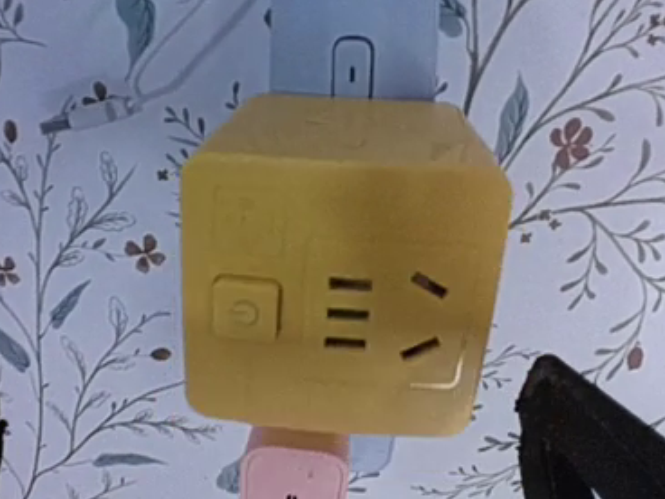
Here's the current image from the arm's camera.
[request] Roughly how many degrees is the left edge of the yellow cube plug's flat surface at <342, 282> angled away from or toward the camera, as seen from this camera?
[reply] away by 2°
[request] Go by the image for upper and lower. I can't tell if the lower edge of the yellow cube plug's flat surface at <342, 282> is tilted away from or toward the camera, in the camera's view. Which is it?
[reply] away
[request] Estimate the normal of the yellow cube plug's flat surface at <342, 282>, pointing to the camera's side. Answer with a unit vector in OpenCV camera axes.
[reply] (-0.04, 0.41, -0.91)
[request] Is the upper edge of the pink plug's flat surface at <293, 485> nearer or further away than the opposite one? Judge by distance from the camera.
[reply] nearer
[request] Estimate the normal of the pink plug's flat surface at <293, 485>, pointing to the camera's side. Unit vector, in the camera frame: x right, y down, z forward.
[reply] (-0.01, 0.44, -0.90)
